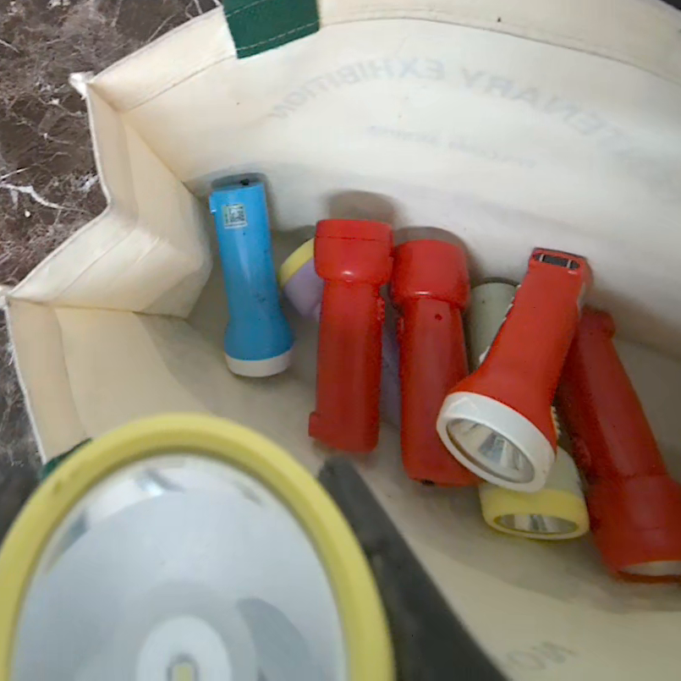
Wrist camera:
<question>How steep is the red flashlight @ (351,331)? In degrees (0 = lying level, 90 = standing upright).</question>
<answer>10°.</answer>
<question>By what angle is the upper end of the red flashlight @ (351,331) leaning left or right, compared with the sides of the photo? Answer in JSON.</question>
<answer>{"direction": "right", "degrees": 4}</answer>
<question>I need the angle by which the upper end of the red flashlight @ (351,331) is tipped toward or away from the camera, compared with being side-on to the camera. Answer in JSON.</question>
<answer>{"direction": "toward", "degrees": 6}</answer>
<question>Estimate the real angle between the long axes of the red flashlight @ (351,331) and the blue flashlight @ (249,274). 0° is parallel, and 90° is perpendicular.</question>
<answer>18°.</answer>
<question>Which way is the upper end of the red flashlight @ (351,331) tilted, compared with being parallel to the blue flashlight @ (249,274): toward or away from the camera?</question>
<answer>Away.</answer>
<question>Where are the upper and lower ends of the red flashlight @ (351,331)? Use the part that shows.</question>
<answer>(359,220) and (343,451)</answer>
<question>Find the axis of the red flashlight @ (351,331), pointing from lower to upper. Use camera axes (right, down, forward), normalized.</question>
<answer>x=0.11, y=-0.99, z=-0.12</answer>
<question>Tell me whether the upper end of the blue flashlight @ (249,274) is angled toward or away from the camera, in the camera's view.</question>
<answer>Toward.</answer>
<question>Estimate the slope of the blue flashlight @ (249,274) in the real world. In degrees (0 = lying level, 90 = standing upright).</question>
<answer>24°.</answer>
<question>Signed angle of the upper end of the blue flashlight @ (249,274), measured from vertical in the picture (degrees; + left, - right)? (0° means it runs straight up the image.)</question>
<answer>8</answer>
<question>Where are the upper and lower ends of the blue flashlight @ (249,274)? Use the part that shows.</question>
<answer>(236,177) and (263,376)</answer>
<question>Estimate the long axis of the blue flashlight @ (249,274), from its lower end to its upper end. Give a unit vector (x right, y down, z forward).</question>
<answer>x=-0.09, y=-0.94, z=-0.34</answer>
